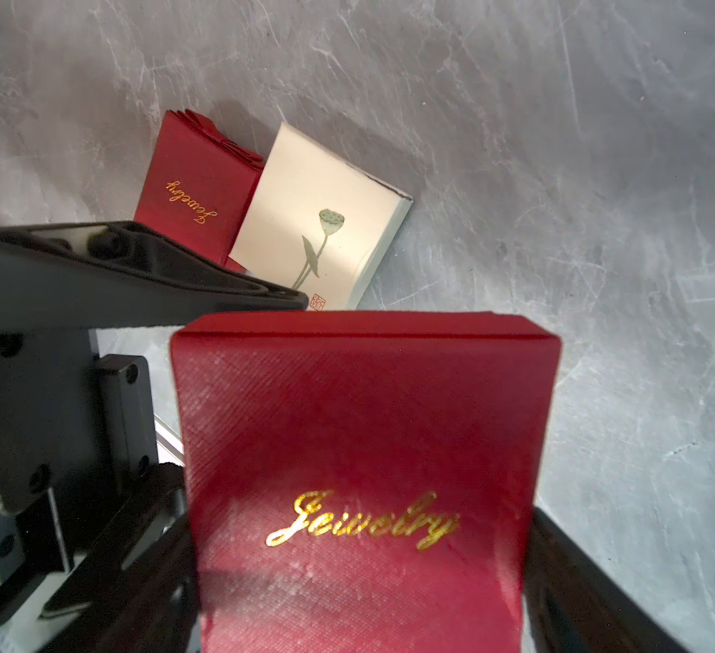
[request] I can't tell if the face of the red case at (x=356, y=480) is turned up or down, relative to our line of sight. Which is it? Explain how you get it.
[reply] Normal (right, down, forward): x=-0.02, y=0.23, z=-0.97
Result: Down.
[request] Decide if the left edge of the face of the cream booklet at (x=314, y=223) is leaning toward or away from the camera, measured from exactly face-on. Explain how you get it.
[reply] Normal (right, down, forward): x=-0.31, y=0.18, z=-0.93
Result: Away.
